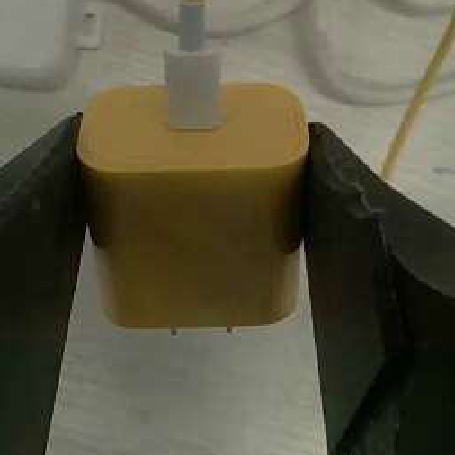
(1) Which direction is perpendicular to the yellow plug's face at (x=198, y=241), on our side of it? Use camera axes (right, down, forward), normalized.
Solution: x=0.01, y=0.70, z=-0.71
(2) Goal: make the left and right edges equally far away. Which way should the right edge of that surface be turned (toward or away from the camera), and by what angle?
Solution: turn it 2 degrees away from the camera
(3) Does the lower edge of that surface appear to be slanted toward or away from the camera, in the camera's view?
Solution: away
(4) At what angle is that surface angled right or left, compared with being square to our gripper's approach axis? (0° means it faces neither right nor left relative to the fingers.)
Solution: 1 degree right
